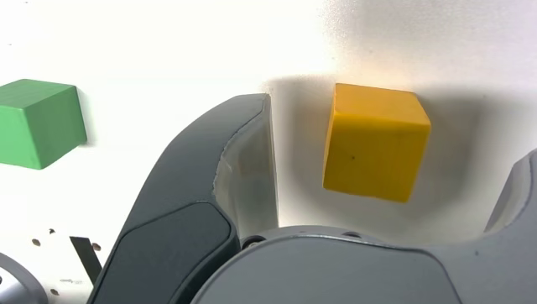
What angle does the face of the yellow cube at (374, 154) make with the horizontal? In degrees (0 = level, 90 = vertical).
2 degrees

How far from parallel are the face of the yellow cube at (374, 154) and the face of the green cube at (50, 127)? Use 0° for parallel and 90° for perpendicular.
90 degrees

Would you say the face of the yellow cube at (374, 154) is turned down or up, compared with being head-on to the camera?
down

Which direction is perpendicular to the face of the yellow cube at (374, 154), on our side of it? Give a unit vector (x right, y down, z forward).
[-0.20, 0.47, -0.86]

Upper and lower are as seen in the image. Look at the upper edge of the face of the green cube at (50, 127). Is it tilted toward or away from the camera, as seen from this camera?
toward the camera

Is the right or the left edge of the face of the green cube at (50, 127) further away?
the right edge

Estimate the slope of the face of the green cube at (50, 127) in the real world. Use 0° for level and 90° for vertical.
89 degrees

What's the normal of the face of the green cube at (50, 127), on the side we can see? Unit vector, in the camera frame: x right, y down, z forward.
[0.98, 0.14, -0.16]

